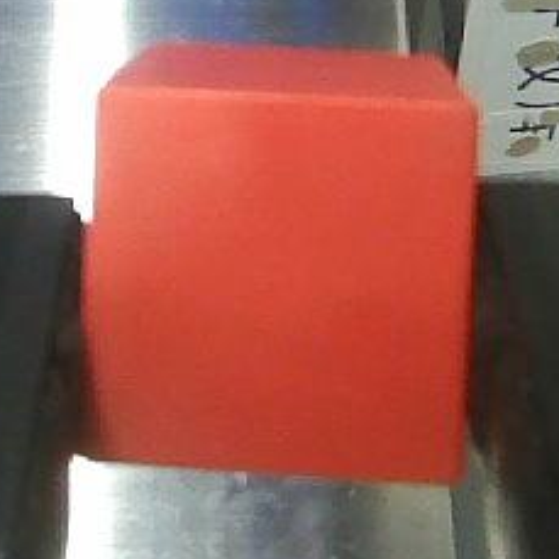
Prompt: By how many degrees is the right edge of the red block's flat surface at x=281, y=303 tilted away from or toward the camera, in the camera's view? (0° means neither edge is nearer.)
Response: toward by 3 deg

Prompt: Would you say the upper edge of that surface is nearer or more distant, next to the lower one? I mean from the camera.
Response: nearer

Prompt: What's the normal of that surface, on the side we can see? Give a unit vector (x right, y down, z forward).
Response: [-0.05, 0.36, -0.93]

